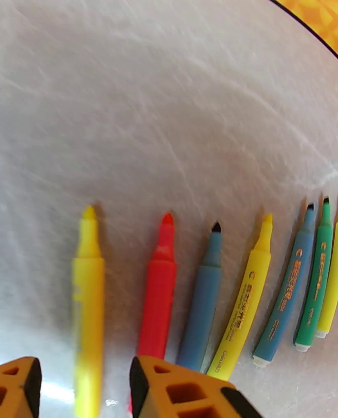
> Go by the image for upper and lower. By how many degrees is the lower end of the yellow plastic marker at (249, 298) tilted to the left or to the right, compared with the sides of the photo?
17 degrees to the left
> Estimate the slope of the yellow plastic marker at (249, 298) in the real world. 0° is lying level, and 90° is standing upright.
1 degree
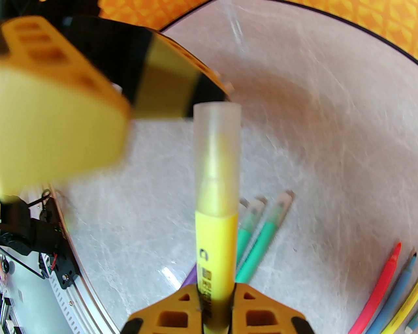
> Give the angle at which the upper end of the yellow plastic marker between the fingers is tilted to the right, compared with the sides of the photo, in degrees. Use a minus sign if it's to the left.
0
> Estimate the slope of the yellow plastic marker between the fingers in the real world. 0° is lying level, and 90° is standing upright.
29 degrees
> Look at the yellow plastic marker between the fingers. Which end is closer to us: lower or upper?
The upper end
